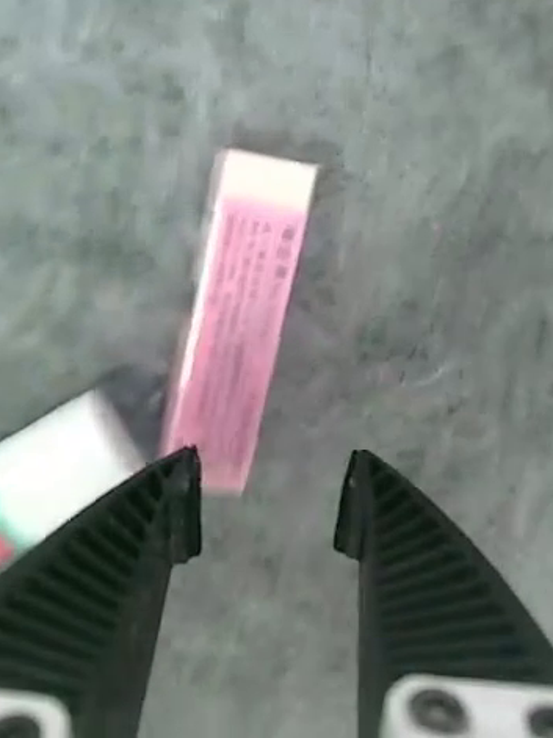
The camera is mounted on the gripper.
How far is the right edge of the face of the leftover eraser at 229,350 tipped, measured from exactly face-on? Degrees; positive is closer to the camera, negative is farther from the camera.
-2

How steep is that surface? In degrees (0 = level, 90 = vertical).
5 deg

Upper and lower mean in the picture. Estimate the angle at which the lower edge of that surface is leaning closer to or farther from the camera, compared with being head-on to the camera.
13 deg farther from the camera

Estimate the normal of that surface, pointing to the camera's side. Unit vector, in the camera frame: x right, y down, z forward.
(0.10, 0.24, -0.96)

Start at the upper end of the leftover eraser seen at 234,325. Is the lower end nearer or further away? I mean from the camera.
further away

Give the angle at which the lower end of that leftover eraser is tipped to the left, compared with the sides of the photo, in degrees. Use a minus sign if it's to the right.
13

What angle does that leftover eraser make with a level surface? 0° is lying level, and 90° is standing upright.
1 deg

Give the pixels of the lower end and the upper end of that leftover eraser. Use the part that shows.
196,490 and 273,157

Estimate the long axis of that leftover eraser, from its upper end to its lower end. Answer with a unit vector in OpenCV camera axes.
(-0.23, 0.95, 0.20)

